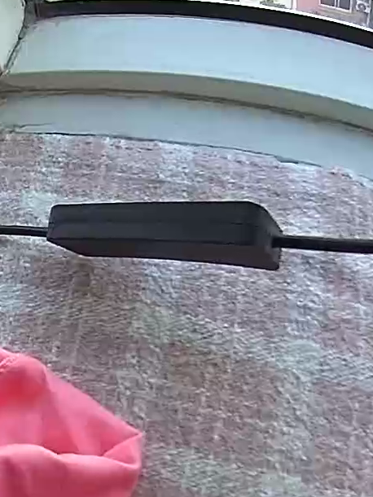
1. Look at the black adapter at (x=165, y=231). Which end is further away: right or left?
Left
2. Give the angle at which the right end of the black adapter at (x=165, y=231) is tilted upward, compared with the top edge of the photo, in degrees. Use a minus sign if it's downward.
-3
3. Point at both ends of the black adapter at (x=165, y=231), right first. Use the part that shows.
(x=281, y=241) and (x=47, y=229)
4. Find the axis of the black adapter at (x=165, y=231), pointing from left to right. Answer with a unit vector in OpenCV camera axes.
(0.91, 0.04, -0.41)
